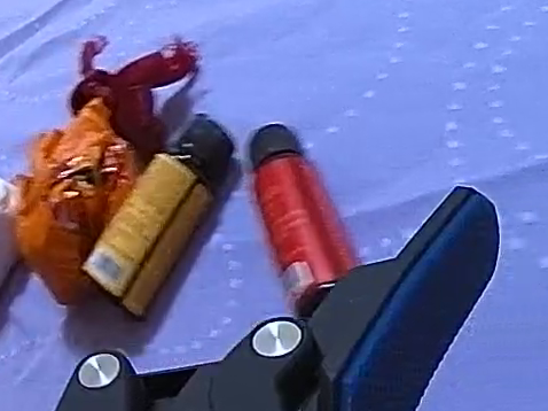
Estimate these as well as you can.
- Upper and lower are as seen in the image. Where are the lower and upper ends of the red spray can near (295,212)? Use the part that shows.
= (332,296) and (263,127)
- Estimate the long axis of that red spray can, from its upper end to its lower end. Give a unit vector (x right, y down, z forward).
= (0.23, 0.63, -0.74)
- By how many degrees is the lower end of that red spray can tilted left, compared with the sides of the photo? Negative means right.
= -22
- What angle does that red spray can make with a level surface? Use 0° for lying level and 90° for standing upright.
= 2°
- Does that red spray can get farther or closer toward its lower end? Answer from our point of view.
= closer
